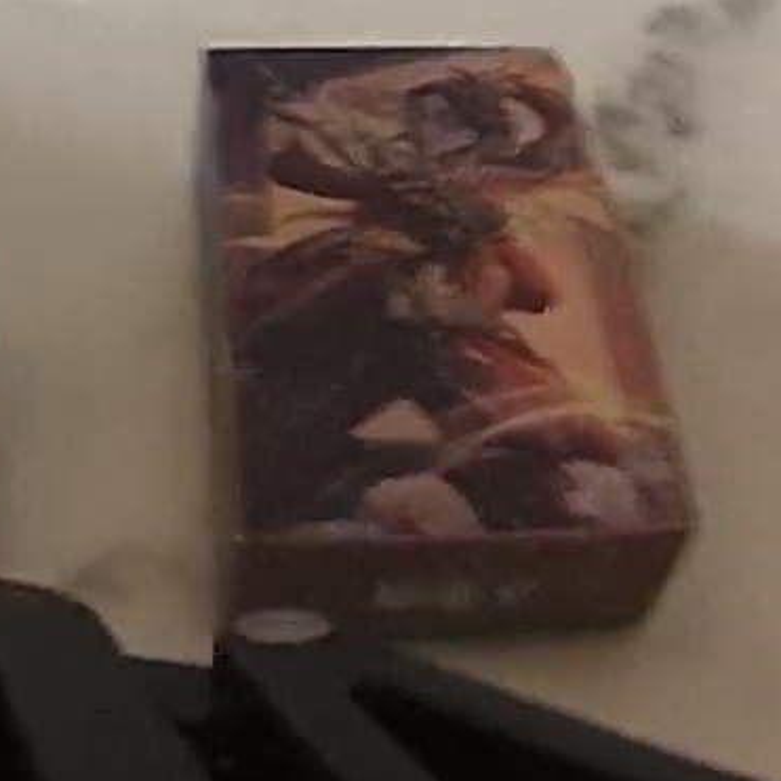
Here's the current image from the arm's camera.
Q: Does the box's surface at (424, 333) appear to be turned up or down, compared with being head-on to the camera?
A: up
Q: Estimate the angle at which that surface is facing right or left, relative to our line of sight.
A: 12° right
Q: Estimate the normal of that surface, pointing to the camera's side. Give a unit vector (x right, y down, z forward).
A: [0.15, -0.61, -0.77]
